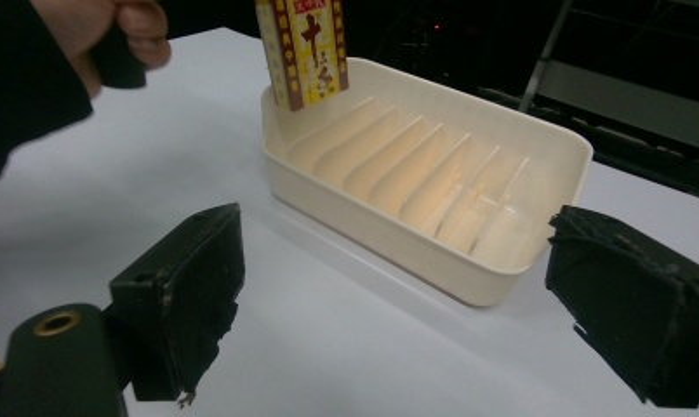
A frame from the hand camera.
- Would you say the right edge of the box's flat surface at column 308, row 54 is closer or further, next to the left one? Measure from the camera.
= further
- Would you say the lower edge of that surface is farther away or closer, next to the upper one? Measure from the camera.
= farther away
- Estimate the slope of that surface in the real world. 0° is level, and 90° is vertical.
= 82 degrees
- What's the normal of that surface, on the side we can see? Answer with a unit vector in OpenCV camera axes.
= [0.68, 0.42, -0.59]
